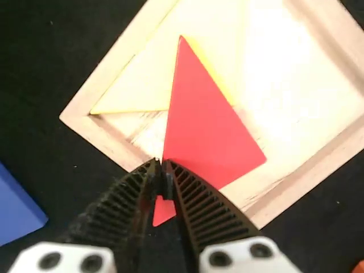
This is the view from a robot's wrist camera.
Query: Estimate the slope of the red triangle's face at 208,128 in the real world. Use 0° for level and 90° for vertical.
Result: 1 degree
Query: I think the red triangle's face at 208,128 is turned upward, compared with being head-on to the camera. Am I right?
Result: no
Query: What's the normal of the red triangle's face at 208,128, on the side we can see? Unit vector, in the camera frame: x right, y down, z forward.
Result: (0.04, 0.37, -0.93)
